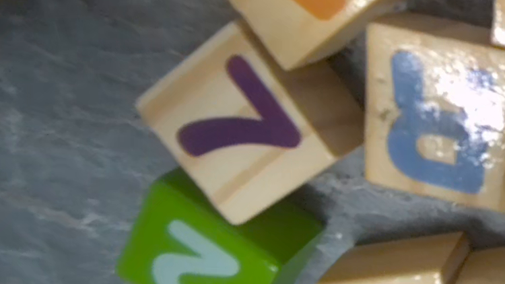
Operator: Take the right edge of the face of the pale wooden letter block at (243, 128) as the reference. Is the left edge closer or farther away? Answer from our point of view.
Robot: farther away
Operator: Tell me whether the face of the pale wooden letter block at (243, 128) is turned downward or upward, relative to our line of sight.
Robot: down
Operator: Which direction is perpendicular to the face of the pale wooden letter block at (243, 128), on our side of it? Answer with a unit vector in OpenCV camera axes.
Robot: [-0.65, 0.36, -0.67]
